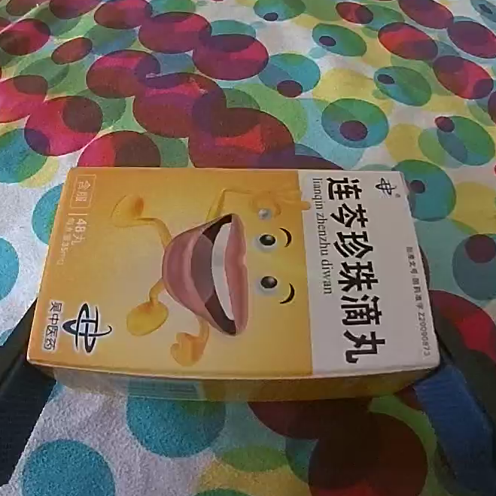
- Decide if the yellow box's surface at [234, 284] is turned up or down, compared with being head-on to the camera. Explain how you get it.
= Normal (right, down, forward): (0.01, -0.45, -0.89)
Result: Up.
